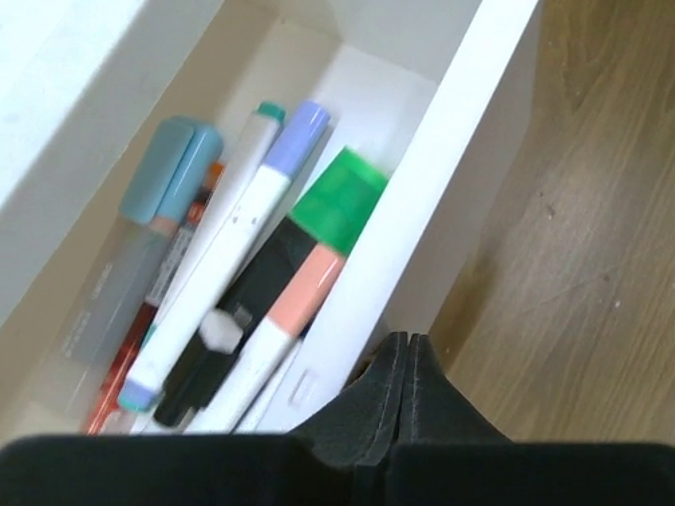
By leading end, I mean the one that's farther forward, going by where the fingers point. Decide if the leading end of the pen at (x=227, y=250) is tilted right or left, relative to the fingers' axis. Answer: right
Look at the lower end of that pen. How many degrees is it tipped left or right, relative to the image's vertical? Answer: left by 33°
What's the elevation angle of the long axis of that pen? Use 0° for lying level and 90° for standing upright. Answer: 2°
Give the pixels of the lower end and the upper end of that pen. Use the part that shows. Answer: (x=126, y=408) and (x=320, y=106)
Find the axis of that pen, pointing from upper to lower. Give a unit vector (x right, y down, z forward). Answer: (-0.51, 0.85, -0.10)
